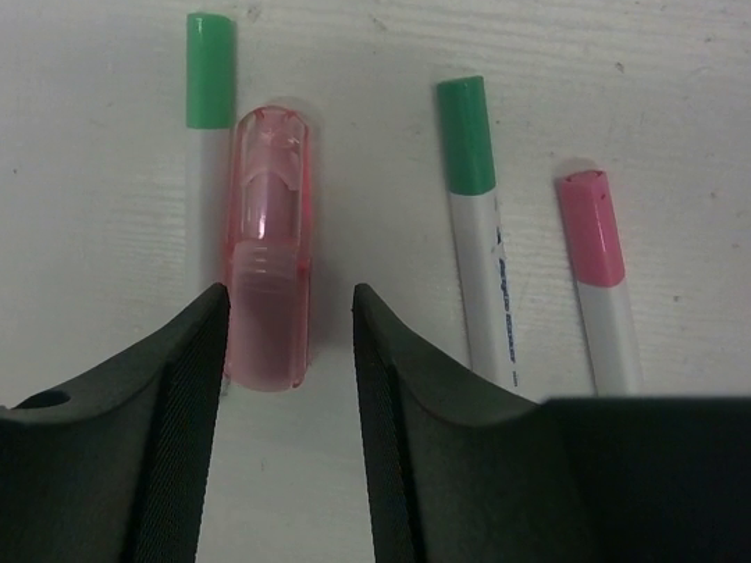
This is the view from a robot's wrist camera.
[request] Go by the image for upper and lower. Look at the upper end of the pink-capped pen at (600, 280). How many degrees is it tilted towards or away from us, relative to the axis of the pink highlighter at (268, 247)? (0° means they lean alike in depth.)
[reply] Towards us by 11°
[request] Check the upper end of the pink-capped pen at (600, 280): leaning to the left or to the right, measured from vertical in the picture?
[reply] To the left
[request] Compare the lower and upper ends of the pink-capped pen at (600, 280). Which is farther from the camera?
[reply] The lower end
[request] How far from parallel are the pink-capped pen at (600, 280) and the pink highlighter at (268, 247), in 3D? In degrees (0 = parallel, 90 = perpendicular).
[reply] 19°
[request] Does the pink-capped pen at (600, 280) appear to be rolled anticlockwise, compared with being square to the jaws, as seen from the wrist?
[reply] Yep
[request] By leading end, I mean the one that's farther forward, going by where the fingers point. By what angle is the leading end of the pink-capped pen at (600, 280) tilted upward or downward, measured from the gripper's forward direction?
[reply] Upward by 55°
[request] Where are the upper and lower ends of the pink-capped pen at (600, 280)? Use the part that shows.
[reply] (581, 171) and (620, 395)
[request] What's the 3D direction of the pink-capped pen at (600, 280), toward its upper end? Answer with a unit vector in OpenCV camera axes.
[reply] x=-0.25, y=-0.91, z=-0.34
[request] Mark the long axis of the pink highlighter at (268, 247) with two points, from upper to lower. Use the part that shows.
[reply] (272, 106) and (264, 391)
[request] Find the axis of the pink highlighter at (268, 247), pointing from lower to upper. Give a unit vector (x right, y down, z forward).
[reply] x=0.07, y=-0.96, z=-0.27
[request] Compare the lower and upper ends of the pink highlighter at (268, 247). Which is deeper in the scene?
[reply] The lower end
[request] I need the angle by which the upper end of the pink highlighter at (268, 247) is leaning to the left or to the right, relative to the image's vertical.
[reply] To the right by 1°
